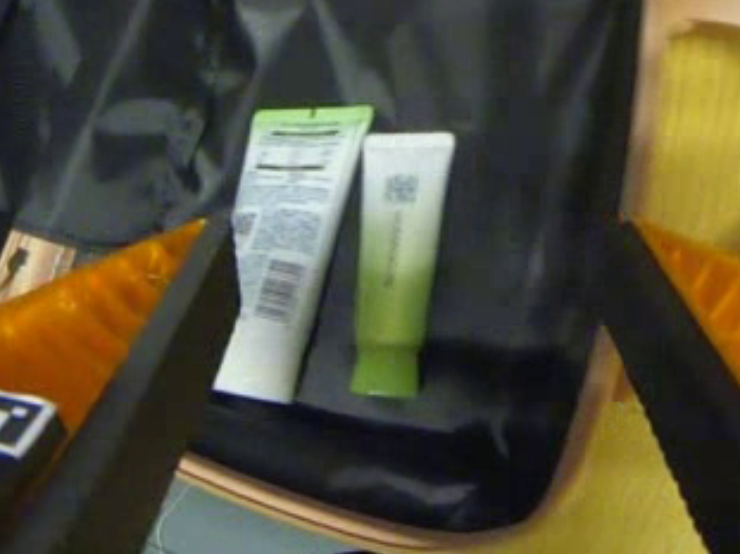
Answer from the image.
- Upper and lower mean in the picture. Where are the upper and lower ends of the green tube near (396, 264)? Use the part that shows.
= (407, 129) and (384, 398)
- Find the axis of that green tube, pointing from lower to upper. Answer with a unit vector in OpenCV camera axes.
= (0.09, -0.98, 0.19)
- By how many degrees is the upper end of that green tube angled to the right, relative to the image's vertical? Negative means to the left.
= 5
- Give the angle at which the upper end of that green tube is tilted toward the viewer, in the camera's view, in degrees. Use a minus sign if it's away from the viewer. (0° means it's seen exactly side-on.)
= -13
